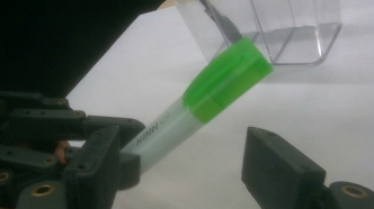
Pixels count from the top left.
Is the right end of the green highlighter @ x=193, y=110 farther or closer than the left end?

Closer.

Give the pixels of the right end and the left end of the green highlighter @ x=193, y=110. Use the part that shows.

x=261, y=52 and x=131, y=162

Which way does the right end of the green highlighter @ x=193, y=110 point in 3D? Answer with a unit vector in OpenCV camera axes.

[0.72, -0.63, -0.30]

